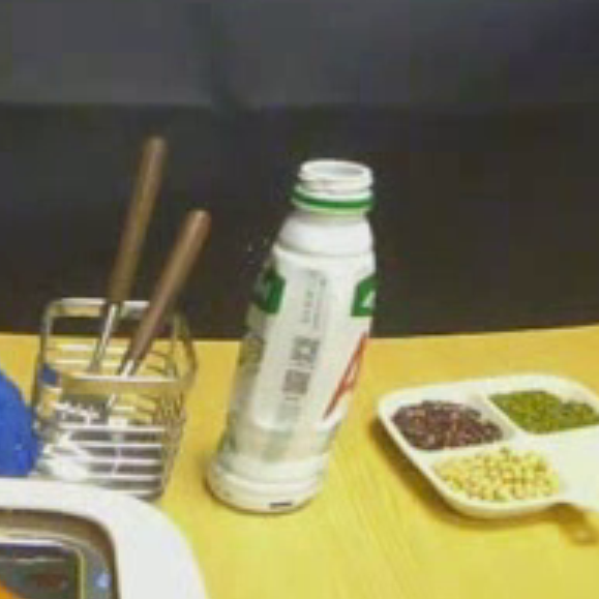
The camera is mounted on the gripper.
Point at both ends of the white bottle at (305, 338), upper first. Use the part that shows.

(333, 160) and (260, 513)

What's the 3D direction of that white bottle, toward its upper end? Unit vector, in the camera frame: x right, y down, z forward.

x=0.13, y=-0.96, z=-0.26

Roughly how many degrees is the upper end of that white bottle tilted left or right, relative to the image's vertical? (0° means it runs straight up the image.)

Right by 12 degrees

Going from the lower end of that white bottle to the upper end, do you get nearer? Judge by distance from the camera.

Yes

